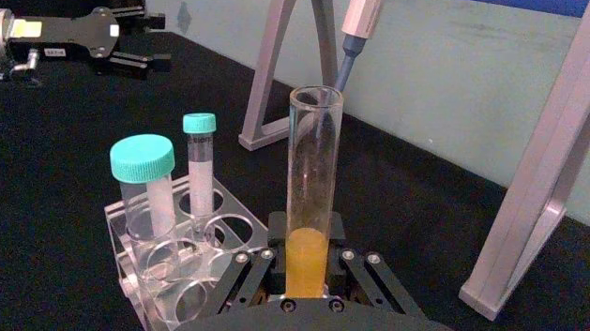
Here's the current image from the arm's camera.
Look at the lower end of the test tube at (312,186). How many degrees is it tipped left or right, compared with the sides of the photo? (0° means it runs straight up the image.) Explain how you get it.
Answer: Ends: lower (301,298); upper (321,86)
Result: left by 5 degrees
